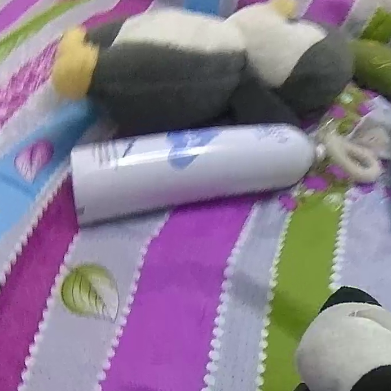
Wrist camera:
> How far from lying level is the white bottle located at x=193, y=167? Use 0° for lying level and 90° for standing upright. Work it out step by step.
Ends: right x=316, y=149; left x=73, y=193
Axis, left to right (right, down, forward): x=0.94, y=-0.17, z=0.30
Up: x=0.05, y=-0.71, z=-0.70
Result: 2°
